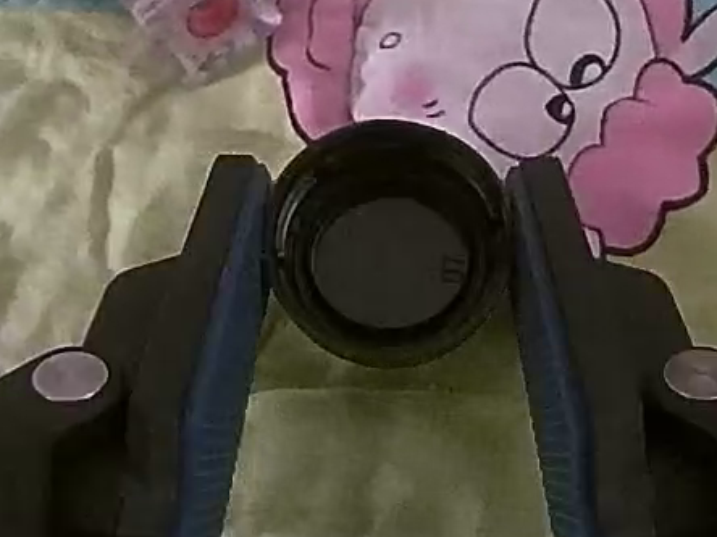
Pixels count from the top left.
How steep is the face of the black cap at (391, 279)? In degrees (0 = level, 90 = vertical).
24°
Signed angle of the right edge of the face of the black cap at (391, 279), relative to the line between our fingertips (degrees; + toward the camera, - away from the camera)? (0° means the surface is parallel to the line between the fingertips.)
8
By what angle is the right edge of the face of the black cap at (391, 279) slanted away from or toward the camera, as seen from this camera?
toward by 8°
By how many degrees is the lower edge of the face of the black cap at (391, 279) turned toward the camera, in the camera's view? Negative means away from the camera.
-4
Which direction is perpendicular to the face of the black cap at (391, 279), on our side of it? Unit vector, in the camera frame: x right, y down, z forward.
(-0.17, 0.06, -0.98)
